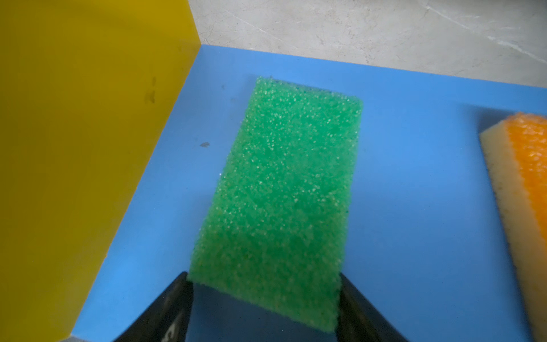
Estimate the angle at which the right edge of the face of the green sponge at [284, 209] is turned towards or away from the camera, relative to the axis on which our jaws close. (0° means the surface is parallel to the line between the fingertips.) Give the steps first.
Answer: Normal (right, down, forward): (0.00, -0.38, -0.93)
Line between the fingertips: (1.00, 0.00, 0.07)
Result: 4° towards.
